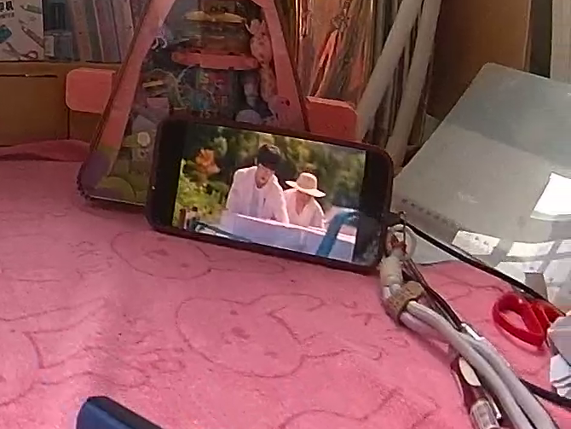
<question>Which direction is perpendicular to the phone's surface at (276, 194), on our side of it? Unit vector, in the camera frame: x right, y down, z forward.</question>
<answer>x=0.01, y=-0.09, z=-1.00</answer>
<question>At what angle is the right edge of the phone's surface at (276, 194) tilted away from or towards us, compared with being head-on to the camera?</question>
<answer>0 deg</answer>
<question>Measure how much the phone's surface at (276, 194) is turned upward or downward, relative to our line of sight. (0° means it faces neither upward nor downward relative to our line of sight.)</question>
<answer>up by 7 deg</answer>
